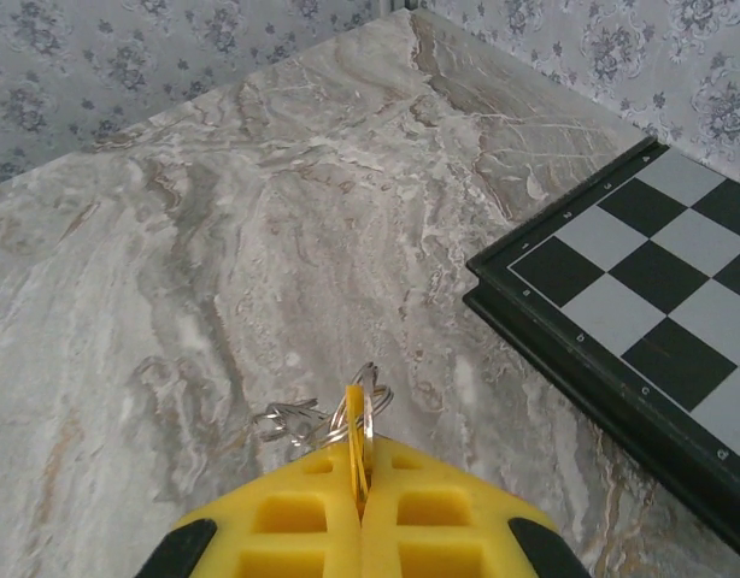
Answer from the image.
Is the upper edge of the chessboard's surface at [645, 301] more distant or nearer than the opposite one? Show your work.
Normal (right, down, forward): (-0.10, -0.57, -0.81)
Result: more distant
